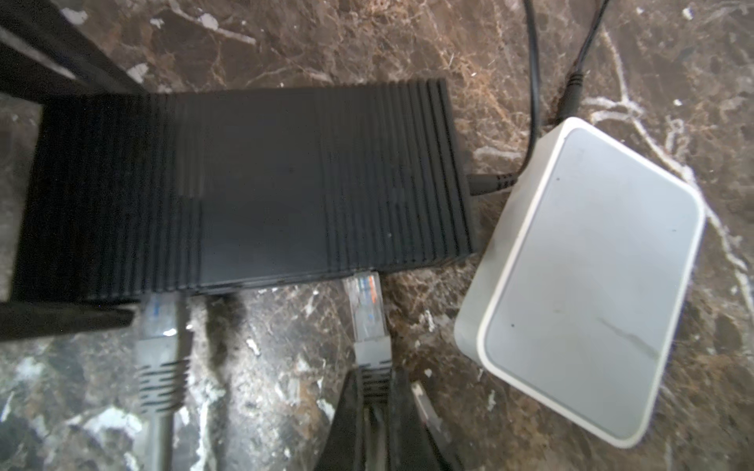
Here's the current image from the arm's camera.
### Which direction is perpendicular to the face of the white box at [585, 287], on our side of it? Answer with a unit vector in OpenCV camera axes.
x=0.08, y=-0.16, z=-0.98

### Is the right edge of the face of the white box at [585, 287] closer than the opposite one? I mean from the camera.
no

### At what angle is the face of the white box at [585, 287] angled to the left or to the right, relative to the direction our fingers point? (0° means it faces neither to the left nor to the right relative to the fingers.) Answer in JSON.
{"direction": "right", "degrees": 5}

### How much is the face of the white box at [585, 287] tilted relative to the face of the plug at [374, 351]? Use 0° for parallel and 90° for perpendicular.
5 degrees

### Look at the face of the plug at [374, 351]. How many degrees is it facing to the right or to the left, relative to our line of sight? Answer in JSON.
{"direction": "none", "degrees": 0}

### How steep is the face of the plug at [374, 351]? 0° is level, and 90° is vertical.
6 degrees

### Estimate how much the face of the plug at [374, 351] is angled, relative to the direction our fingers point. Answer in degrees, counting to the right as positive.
-1

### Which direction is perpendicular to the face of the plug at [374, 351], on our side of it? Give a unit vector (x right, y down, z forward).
x=0.00, y=-0.19, z=-0.98

